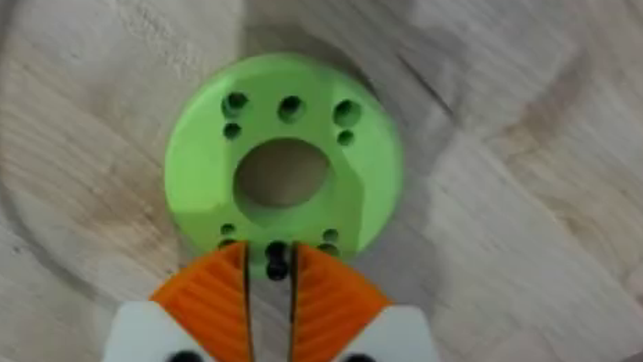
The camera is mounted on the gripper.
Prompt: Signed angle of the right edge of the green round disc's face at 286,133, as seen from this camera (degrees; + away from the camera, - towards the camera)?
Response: 4

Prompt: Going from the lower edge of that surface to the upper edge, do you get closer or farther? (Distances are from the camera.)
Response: closer

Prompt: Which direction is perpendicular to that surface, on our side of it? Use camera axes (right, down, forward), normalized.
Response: (0.12, 0.41, -0.91)

